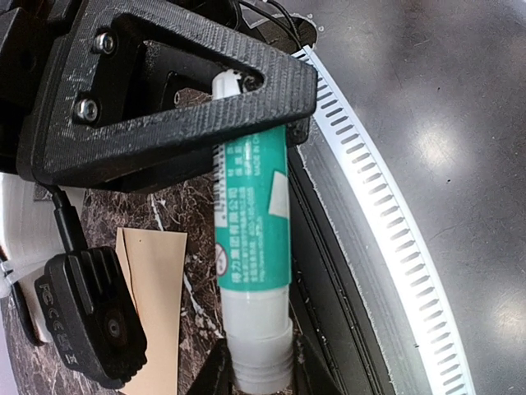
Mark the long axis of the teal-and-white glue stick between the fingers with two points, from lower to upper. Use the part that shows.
x=263, y=393 and x=246, y=127

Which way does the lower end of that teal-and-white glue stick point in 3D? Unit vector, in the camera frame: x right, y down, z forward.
(0.06, 1.00, 0.00)

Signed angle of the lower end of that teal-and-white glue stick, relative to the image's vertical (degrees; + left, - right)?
-4

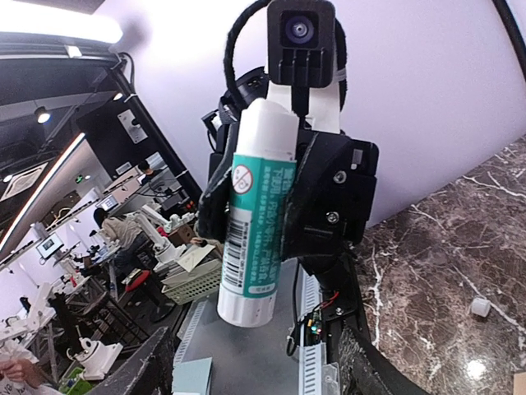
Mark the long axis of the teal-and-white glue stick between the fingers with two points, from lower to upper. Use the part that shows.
x=244, y=327 and x=268, y=99

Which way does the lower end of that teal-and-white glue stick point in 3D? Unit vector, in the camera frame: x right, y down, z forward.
(-0.11, 0.99, 0.13)

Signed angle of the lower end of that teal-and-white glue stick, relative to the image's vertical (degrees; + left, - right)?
6

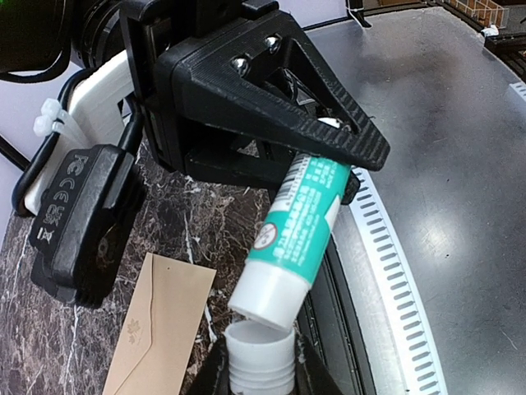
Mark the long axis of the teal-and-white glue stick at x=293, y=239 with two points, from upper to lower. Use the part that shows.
x=325, y=155 and x=258, y=322

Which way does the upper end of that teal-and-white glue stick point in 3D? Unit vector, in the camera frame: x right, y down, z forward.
(0.39, -0.83, 0.40)

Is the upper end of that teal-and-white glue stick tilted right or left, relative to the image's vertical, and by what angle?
22 deg right.

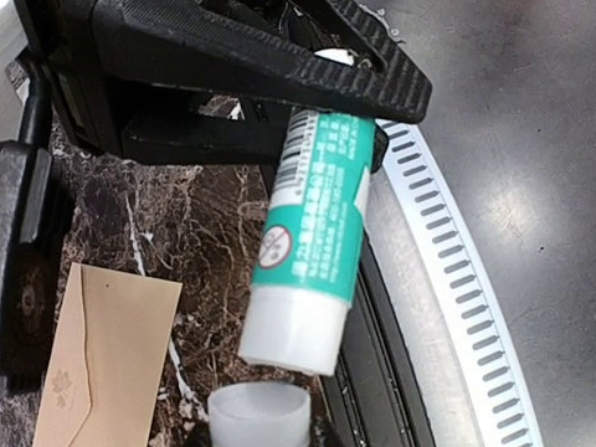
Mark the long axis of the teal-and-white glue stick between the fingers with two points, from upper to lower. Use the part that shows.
x=332, y=111 and x=284, y=371

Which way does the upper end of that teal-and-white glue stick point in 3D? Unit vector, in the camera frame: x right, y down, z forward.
(0.18, -0.93, 0.33)

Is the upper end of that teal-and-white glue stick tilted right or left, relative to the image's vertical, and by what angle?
10 deg right.

